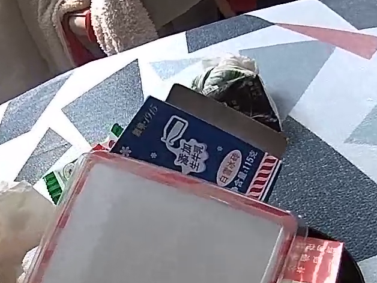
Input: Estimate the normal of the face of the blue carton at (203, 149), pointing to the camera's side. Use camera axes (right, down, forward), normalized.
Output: x=0.10, y=-0.44, z=-0.89
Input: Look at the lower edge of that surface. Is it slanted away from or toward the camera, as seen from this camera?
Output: Toward.
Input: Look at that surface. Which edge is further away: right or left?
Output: Right.
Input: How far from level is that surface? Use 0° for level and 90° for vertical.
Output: 31°.
